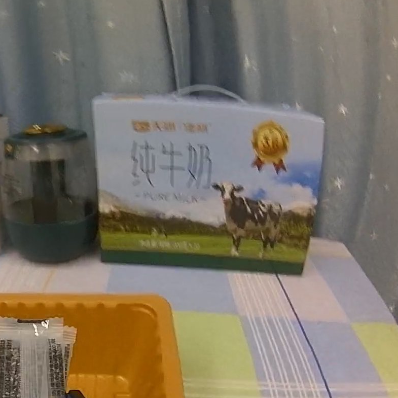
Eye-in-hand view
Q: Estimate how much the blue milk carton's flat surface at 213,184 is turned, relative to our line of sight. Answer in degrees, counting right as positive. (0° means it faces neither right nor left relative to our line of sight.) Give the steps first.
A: Normal (right, down, forward): [0.12, 0.29, -0.95]
Result: 9
